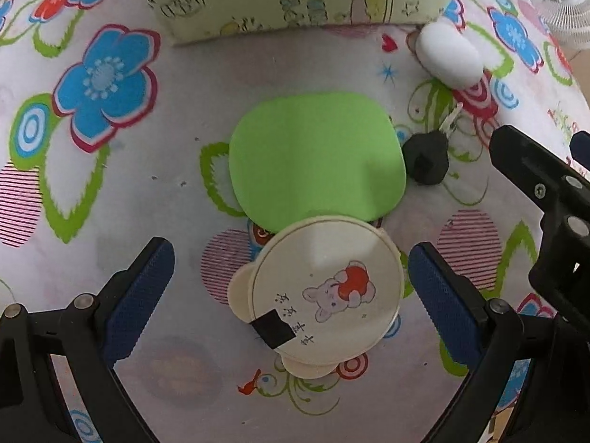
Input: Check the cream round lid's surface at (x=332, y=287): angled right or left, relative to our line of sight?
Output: Right.
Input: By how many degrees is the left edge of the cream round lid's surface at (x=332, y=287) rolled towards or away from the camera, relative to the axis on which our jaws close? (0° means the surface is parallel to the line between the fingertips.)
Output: Towards by 6°.
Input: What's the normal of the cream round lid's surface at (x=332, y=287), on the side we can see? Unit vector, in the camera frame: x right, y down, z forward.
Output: (0.14, -0.01, -0.99)
